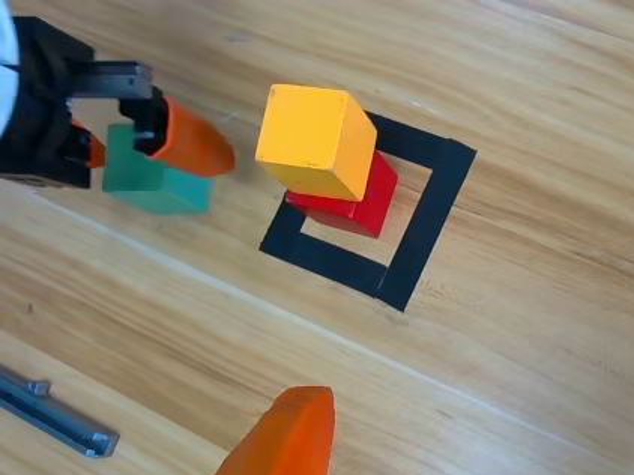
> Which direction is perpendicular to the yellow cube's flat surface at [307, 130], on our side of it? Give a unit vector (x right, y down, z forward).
x=-0.42, y=-0.26, z=-0.87
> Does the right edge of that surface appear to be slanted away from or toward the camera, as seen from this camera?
toward
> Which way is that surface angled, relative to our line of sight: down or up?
up
